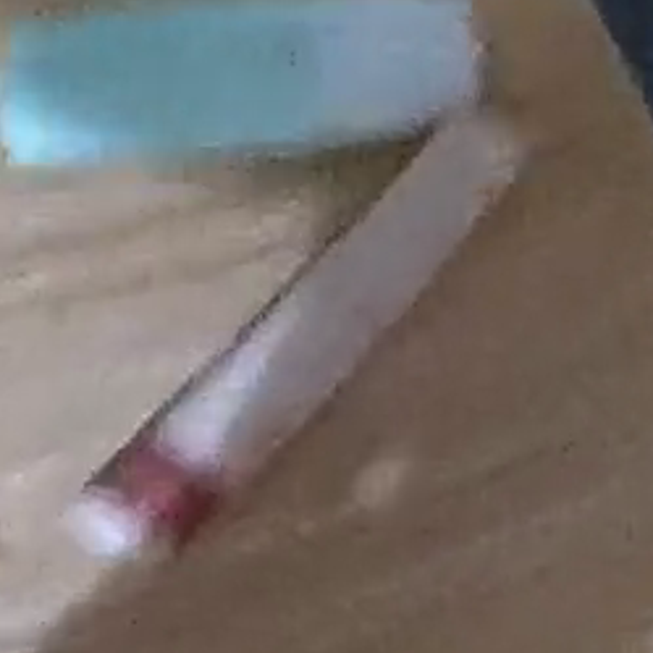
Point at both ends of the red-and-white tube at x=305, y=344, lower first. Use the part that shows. x=91, y=551 and x=502, y=120
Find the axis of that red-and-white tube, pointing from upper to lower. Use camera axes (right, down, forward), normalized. (-0.59, 0.69, -0.41)
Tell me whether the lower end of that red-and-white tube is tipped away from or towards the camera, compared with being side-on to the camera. Towards the camera
